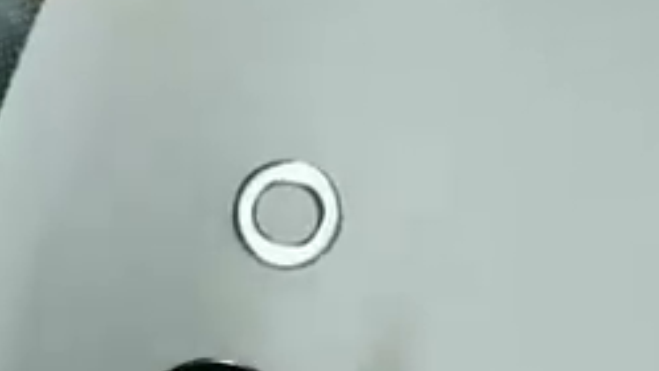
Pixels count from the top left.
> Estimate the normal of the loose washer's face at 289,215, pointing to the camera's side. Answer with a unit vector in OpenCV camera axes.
x=0.21, y=-0.25, z=-0.95
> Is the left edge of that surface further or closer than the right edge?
closer
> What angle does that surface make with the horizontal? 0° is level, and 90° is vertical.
0°
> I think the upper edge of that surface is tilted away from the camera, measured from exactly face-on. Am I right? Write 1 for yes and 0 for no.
1
